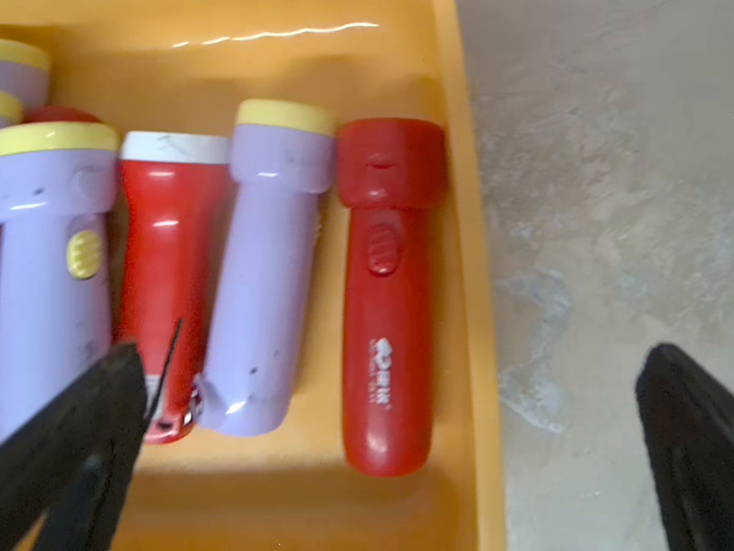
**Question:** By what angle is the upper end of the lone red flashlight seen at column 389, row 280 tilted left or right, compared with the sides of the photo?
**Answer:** Left by 1 degree

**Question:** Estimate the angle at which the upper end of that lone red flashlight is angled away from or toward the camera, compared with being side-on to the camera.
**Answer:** Toward the camera by 7 degrees

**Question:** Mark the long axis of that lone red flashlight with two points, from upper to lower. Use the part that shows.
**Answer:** column 387, row 118 and column 391, row 477

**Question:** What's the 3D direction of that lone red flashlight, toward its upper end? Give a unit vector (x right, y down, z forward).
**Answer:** (-0.01, -0.99, -0.11)

